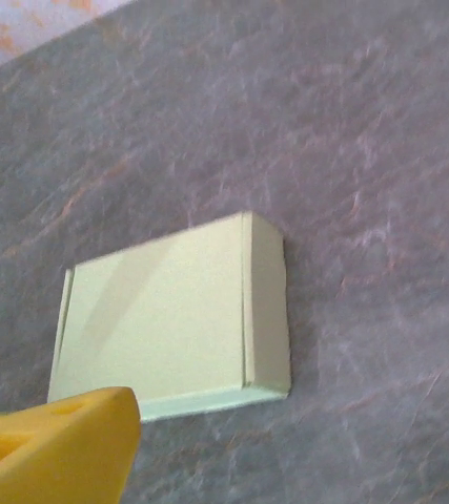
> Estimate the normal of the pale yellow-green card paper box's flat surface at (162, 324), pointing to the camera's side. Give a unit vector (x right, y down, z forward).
(-0.58, -0.35, -0.74)
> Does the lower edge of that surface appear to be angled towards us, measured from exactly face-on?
yes
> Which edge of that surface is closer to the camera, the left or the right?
the right edge
